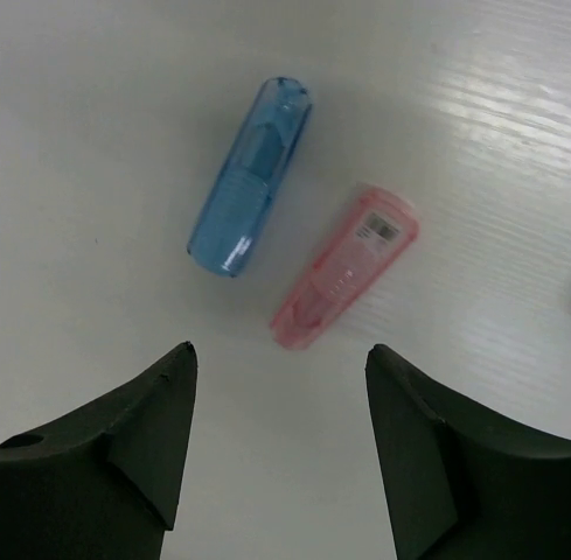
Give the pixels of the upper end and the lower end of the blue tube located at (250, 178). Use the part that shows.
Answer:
(292, 79) and (210, 271)
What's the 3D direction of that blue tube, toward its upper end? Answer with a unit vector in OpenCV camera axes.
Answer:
x=0.42, y=-0.81, z=-0.42
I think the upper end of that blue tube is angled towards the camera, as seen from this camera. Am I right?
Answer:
Yep
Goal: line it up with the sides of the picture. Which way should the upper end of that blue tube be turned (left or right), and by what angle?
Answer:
Turn it left by 23°
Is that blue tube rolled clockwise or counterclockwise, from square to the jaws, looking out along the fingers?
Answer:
Clockwise
